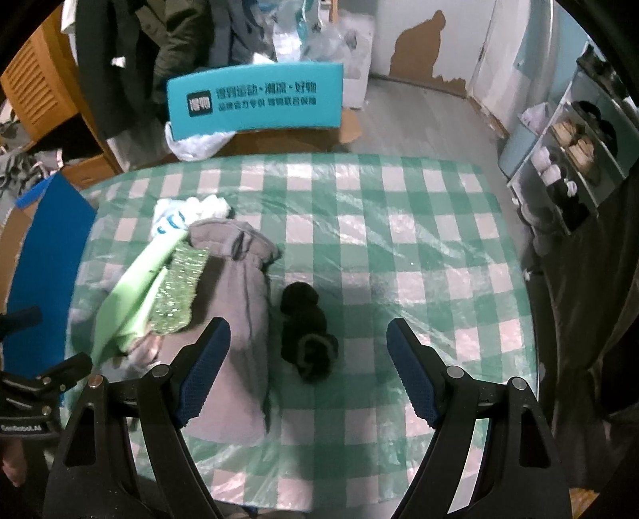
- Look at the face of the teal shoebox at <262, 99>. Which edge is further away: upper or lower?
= The lower edge.
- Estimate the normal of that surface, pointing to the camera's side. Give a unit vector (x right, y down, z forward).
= [0.09, 0.71, -0.70]
